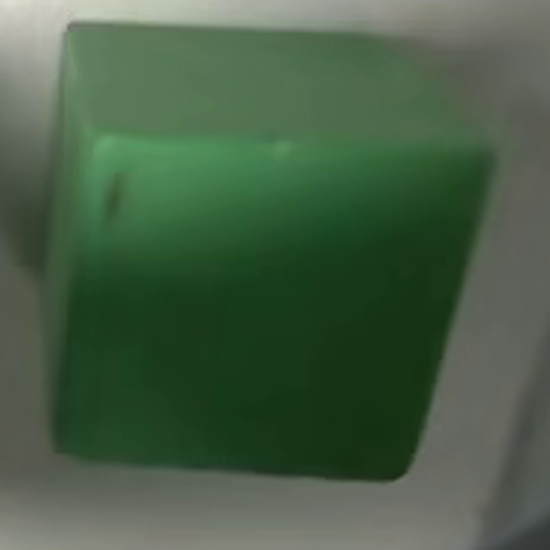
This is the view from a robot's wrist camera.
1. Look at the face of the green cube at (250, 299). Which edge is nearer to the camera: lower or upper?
Upper.
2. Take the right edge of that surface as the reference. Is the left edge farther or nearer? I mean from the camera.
Nearer.
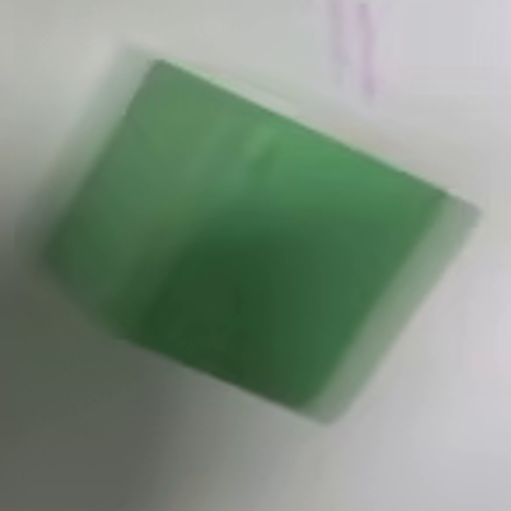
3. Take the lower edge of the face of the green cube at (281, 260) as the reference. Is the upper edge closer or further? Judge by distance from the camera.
Closer.
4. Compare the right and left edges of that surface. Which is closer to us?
Left.
